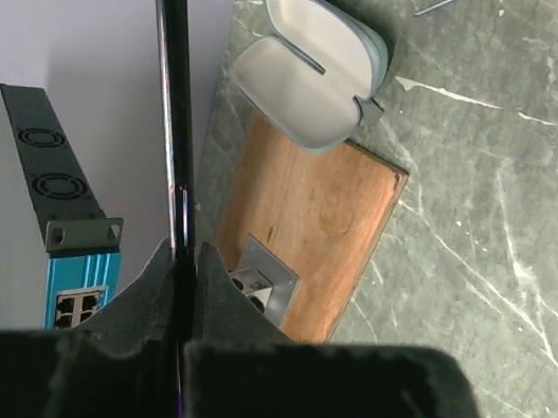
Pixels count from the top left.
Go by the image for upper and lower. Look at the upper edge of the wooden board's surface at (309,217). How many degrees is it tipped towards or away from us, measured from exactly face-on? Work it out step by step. Normal (right, down, forward): [-0.71, 0.10, -0.70]
Result: Towards us by 9 degrees.
